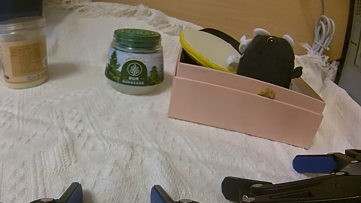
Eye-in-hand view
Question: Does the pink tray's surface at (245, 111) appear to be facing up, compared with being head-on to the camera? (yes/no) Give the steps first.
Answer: Normal (right, down, forward): [-0.06, 0.43, -0.90]
Result: no

